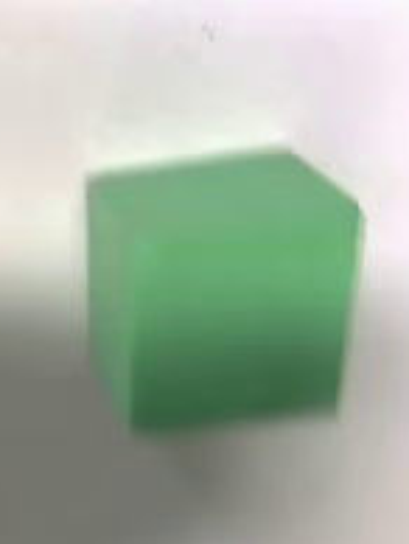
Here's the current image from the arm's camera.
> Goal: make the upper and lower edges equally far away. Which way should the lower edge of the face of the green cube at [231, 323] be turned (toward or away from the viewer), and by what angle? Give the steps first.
Normal (right, down, forward): (0.27, 0.30, -0.91)
Result: turn it toward the viewer by 21°
